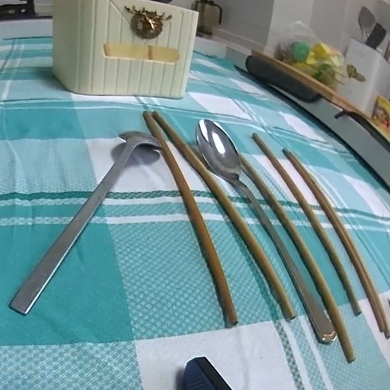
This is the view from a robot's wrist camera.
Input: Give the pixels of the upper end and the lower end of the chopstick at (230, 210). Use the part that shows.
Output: (152, 113) and (292, 319)
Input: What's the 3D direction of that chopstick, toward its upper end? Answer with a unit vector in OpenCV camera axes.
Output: (-0.41, -0.61, 0.68)
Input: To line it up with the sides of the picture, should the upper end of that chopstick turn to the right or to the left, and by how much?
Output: turn it 34° to the right
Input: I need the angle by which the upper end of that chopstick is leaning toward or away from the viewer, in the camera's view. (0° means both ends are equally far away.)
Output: 44° away from the viewer
